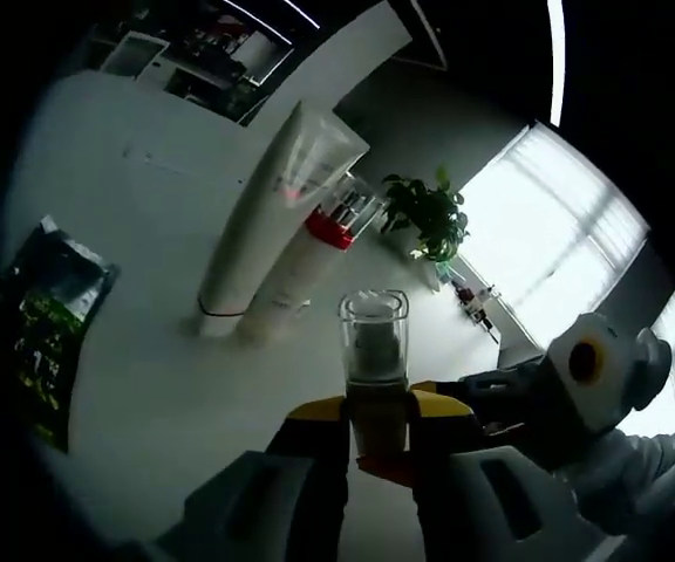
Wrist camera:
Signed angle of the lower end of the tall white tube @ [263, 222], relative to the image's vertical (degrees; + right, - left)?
-32
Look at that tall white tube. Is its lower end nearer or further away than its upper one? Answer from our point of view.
Further away
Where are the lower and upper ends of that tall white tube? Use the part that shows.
[205, 336] and [340, 119]
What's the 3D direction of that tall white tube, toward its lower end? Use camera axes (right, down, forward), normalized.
x=-0.60, y=0.70, z=0.39
